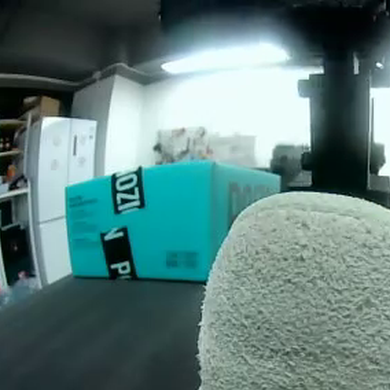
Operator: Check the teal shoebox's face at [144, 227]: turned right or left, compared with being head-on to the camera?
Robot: left
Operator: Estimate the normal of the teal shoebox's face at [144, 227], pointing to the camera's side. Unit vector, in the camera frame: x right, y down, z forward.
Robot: x=-0.45, y=0.03, z=-0.89
